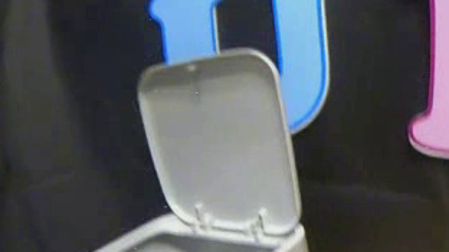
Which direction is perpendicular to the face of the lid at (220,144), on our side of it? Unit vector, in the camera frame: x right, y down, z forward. x=-0.69, y=0.23, z=-0.69
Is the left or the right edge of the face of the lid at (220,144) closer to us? Right.
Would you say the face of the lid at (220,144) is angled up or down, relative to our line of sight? Down.
